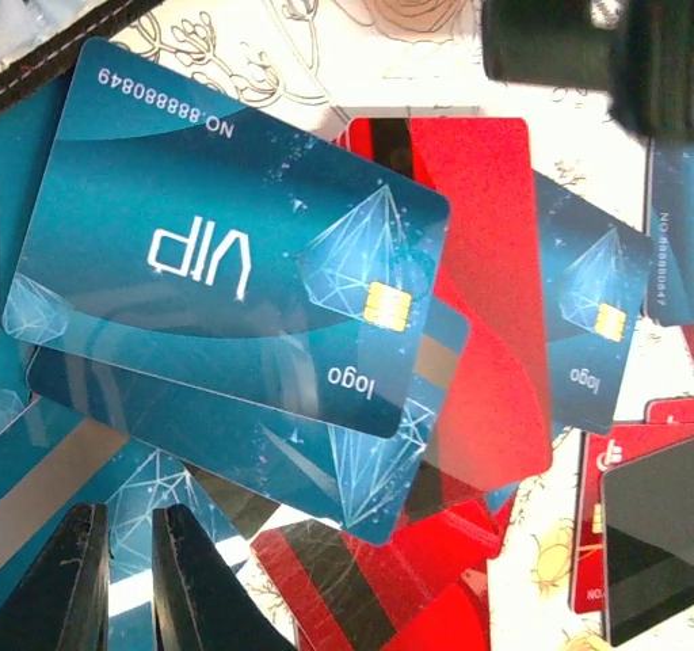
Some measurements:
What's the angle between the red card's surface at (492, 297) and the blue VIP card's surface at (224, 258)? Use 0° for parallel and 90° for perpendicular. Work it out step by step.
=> Normal (right, down, forward): [0.66, 0.03, -0.75]
Other normal: [0.62, 0.02, -0.79]
Result: 3 deg
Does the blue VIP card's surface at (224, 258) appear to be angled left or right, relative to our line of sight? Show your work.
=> Normal (right, down, forward): [0.62, 0.02, -0.79]
Result: right
